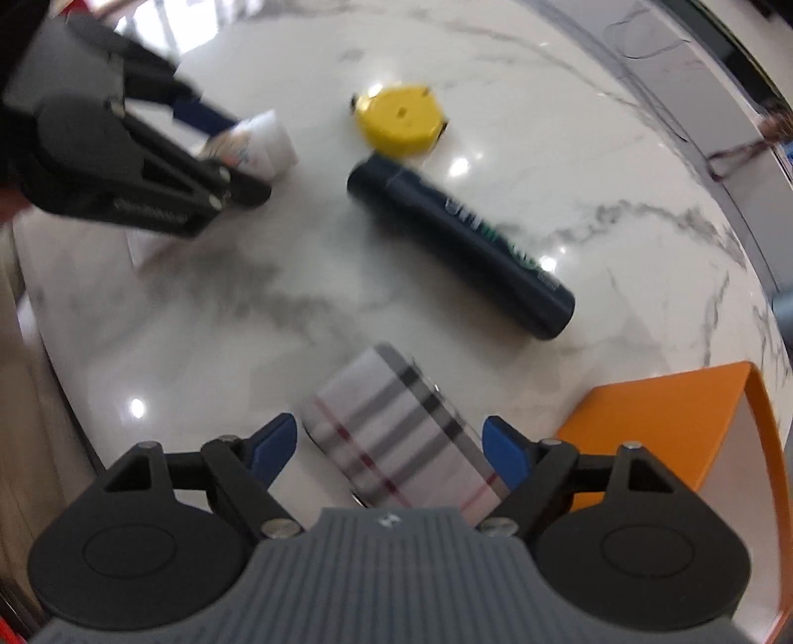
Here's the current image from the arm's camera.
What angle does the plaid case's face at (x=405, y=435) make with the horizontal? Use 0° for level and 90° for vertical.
3 deg
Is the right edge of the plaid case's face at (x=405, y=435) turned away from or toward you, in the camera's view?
Away from me
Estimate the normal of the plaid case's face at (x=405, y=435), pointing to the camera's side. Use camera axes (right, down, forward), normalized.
(0.12, -0.24, -0.96)
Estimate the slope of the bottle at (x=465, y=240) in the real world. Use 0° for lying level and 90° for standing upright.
1 deg
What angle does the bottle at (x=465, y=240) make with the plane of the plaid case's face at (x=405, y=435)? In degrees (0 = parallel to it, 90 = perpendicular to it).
4 deg
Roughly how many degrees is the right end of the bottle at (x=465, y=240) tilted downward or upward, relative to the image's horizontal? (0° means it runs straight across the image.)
Downward by 38 deg
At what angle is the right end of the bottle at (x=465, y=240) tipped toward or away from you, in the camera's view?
Away from me by 2 deg
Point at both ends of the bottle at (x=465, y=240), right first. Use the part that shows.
(x=566, y=324) and (x=357, y=163)
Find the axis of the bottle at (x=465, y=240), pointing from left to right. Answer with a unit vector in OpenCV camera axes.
(0.80, 0.60, 0.02)
